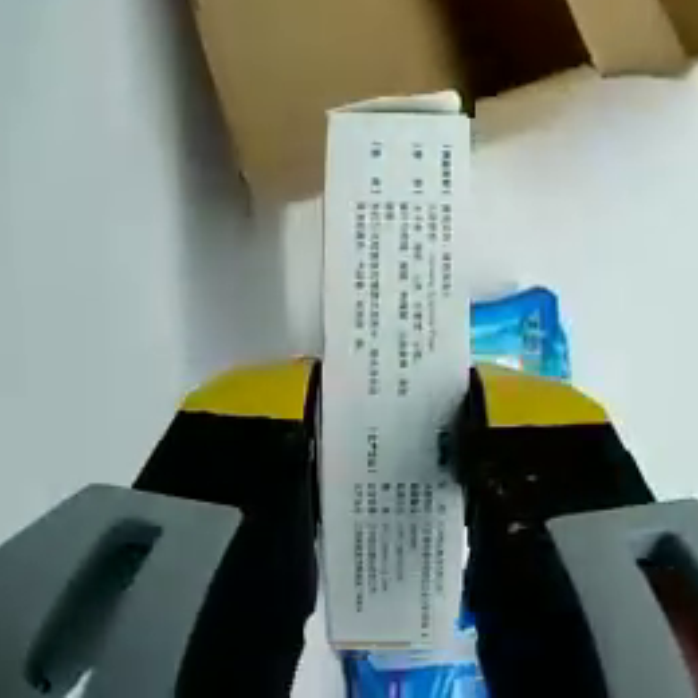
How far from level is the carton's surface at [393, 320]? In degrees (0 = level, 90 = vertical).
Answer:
8°
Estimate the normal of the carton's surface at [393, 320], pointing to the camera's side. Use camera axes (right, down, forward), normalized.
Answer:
[-0.02, 0.13, -0.99]
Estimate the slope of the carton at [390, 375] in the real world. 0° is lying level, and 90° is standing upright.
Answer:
3°
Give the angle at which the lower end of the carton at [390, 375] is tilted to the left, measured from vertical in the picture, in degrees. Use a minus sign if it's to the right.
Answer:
3
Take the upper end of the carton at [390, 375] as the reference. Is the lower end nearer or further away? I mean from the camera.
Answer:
further away
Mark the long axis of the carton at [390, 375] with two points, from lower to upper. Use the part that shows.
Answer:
[376, 653] and [403, 90]
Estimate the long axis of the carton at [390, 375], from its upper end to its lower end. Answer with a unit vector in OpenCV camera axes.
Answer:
[-0.05, 0.99, 0.14]
